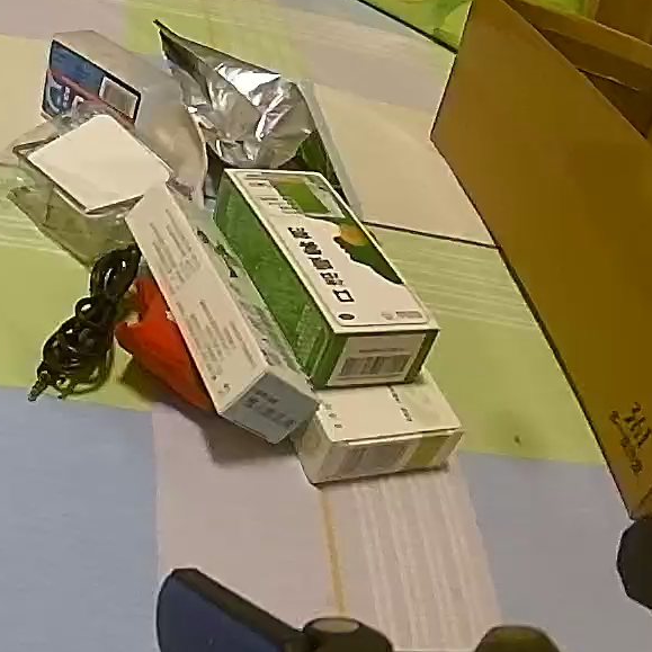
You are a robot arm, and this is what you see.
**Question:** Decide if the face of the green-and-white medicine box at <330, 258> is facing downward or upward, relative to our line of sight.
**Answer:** Upward.

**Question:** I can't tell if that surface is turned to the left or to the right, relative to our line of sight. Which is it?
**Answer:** To the right.

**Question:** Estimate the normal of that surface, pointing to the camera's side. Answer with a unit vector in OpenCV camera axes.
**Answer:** x=0.34, y=-0.75, z=-0.57

